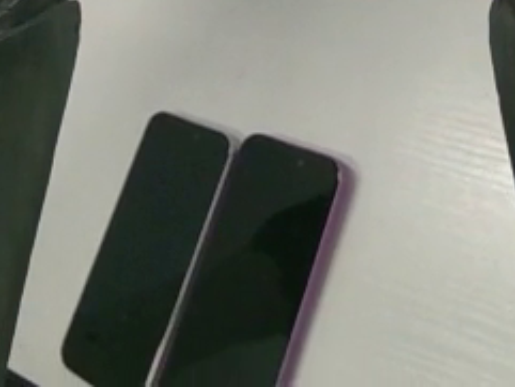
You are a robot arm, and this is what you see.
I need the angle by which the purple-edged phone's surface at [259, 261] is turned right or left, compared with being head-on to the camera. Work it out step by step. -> Normal (right, down, forward): (-0.57, -0.19, -0.80)
Result: Left by 35°
